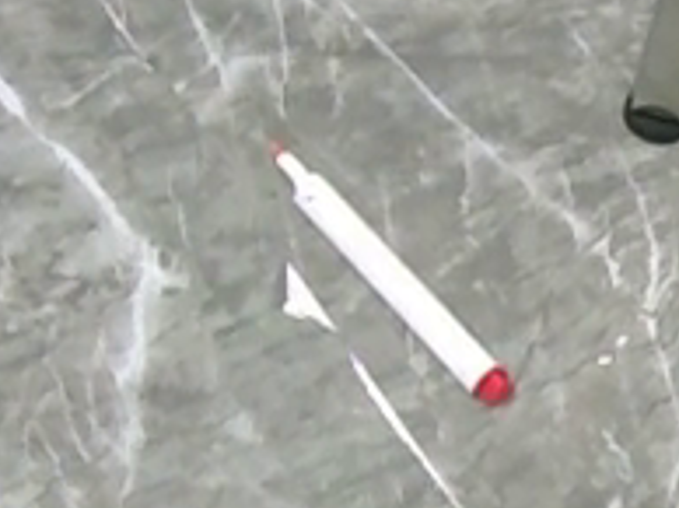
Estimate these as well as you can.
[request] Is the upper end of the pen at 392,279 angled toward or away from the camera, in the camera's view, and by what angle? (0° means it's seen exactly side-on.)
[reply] Away by 31 degrees
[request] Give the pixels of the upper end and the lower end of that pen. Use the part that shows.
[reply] 269,145 and 505,401
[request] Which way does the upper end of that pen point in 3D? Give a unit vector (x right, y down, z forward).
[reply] x=-0.54, y=-0.65, z=0.53
